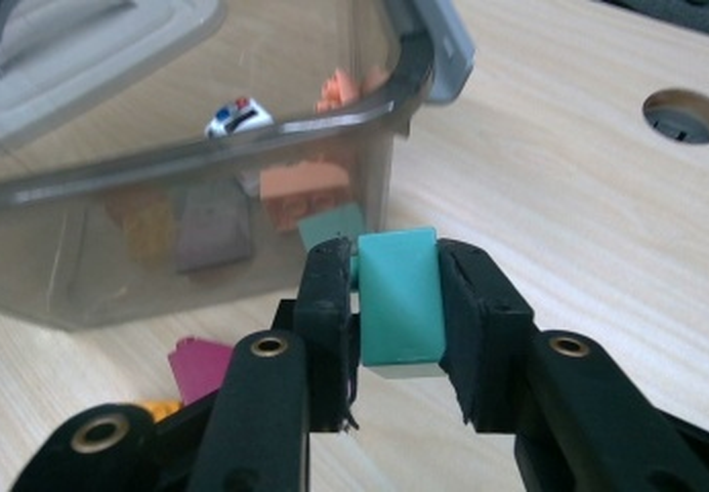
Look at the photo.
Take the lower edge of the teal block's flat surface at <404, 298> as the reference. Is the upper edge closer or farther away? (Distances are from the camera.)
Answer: farther away
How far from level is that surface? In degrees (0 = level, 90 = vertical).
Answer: 5°
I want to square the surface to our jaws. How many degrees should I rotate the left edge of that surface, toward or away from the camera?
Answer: turn it toward the camera by 5°
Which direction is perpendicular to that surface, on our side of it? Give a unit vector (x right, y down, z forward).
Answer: (-0.07, -0.43, -0.90)
